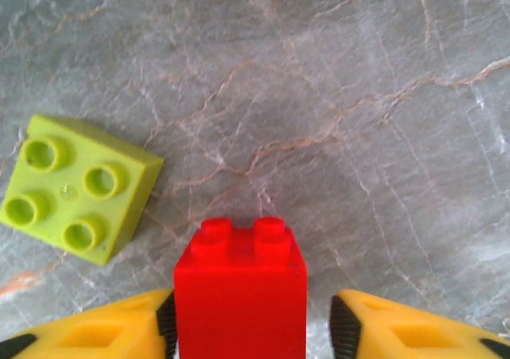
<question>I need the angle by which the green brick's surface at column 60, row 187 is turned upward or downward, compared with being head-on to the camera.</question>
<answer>down by 12 degrees</answer>
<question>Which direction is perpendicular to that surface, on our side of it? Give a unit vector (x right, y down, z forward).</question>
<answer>x=-0.02, y=0.14, z=-0.99</answer>
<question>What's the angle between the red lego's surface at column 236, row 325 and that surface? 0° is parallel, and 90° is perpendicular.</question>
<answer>2 degrees</answer>
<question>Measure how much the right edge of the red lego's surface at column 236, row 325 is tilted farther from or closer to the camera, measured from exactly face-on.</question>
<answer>closer by 3 degrees</answer>
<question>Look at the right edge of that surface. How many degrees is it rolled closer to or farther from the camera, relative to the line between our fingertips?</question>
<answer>farther by 1 degree</answer>
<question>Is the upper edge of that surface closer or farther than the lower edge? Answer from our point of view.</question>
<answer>closer</answer>
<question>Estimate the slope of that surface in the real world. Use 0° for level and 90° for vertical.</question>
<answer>1 degree</answer>
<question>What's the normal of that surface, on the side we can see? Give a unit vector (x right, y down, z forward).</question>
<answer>x=0.01, y=0.13, z=-0.99</answer>
